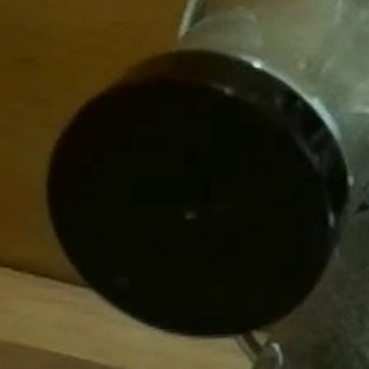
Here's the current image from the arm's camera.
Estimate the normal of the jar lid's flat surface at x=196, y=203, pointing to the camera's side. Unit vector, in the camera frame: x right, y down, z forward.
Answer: (-0.30, 0.35, -0.89)
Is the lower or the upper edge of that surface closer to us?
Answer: Upper.
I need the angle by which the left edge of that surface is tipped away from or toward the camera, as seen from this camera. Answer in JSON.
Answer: {"direction": "away", "degrees": 18}
